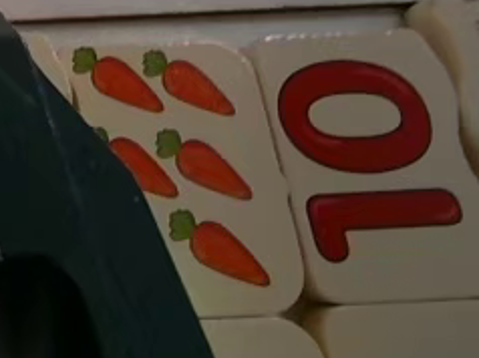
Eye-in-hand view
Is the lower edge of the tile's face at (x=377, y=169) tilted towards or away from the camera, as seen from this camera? Towards the camera
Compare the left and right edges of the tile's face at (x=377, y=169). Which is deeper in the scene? The right edge
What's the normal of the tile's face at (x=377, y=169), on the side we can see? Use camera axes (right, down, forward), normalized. x=0.44, y=-0.16, z=-0.88
